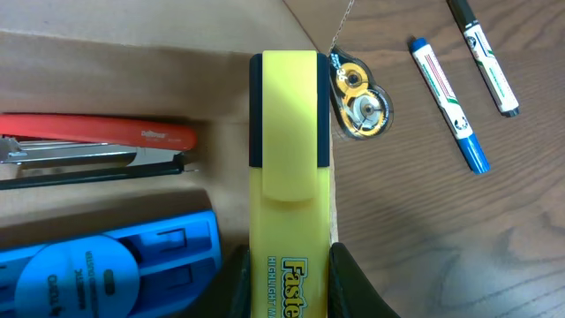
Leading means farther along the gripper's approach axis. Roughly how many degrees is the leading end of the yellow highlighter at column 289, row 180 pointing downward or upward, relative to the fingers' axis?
Up by 67 deg.
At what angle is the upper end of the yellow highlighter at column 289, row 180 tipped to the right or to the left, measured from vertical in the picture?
0 deg.
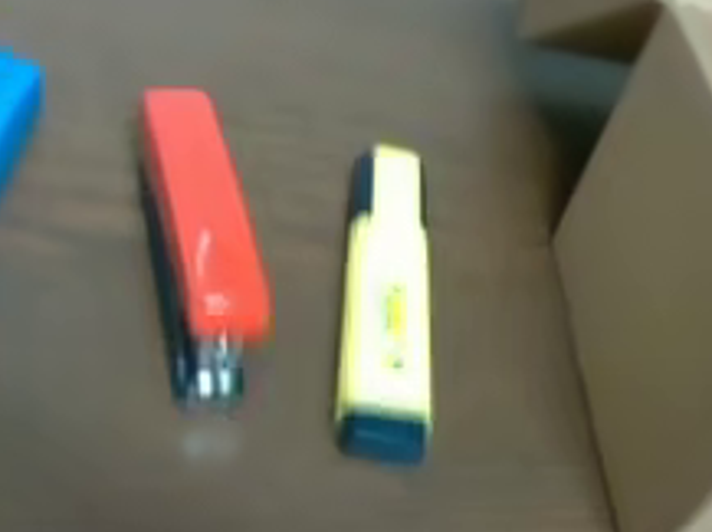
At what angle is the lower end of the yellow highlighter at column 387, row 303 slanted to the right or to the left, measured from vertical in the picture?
Right by 1 deg.
